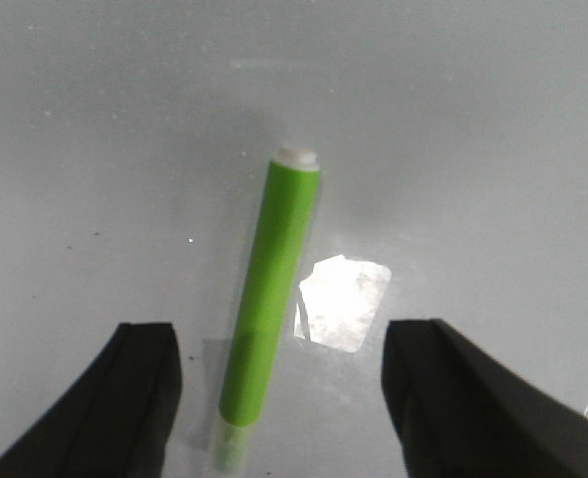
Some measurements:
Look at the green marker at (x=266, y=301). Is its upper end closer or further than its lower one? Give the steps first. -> Ends: upper (x=301, y=148); lower (x=227, y=470)
Axis, lower to upper (right, down, forward): (0.22, -0.92, -0.32)
Result: Closer
